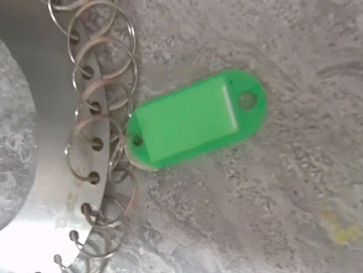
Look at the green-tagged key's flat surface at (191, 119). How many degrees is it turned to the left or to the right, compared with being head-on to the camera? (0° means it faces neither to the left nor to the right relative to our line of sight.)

To the left by 2°

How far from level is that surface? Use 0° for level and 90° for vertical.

3°

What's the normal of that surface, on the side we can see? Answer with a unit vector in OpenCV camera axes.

[-0.05, 0.03, -1.00]

